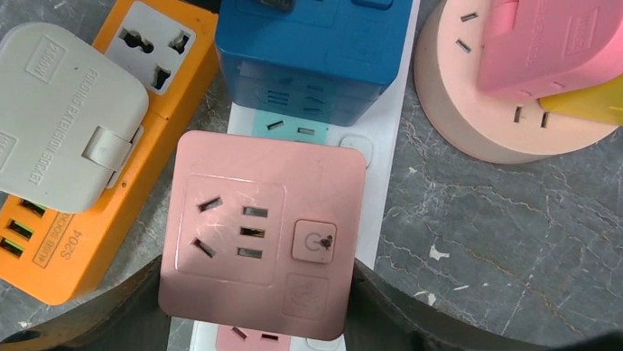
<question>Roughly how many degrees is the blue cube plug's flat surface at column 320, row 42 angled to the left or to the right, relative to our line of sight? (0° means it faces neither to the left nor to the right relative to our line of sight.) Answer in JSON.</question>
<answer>{"direction": "right", "degrees": 6}</answer>
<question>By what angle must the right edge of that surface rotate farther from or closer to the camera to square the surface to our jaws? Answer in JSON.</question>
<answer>{"turn": "farther", "degrees": 2}</answer>
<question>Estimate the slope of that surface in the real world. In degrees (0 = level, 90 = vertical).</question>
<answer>2°.</answer>
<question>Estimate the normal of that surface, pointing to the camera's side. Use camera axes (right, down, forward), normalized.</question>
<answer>[0.09, -0.07, -0.99]</answer>
